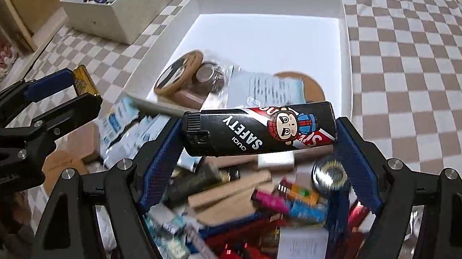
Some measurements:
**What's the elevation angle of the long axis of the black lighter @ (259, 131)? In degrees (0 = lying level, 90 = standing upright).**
7°

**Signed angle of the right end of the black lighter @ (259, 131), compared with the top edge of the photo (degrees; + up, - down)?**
4

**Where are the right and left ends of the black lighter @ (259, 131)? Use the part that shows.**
(335, 122) and (181, 134)

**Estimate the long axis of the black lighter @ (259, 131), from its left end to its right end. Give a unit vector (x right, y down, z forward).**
(0.99, -0.05, -0.11)

